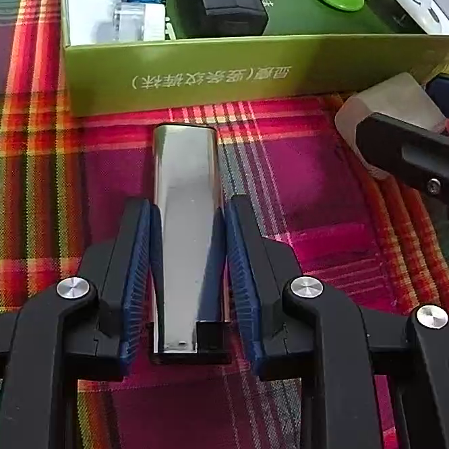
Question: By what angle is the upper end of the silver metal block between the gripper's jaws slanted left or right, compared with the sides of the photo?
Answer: 1° left

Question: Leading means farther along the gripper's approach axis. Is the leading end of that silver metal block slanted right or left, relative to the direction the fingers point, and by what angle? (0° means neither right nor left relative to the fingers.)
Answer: 0°

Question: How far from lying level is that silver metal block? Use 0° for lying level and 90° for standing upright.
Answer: 1°

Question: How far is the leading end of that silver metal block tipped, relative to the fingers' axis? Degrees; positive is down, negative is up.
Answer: -36

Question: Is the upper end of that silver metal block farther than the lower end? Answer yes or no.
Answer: yes

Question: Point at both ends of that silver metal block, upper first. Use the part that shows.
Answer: 186,123 and 190,364

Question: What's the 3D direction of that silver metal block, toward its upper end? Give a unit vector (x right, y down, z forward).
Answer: x=-0.06, y=-0.93, z=0.37

